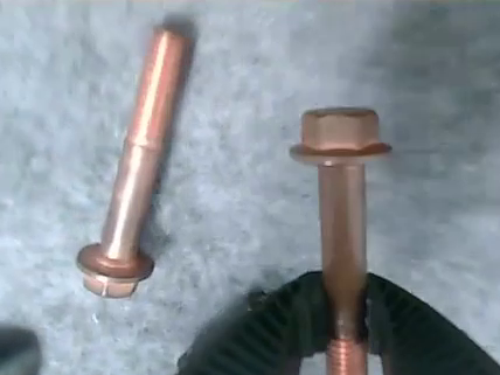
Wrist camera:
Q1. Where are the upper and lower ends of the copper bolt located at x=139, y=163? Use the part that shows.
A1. x=173, y=32 and x=104, y=296

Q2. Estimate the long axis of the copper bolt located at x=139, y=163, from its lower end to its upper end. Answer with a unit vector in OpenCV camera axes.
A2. [0.29, -0.91, -0.31]

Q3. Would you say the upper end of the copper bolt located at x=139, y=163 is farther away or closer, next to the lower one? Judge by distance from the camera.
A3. closer

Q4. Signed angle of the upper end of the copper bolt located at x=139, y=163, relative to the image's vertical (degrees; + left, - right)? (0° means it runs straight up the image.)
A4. -15

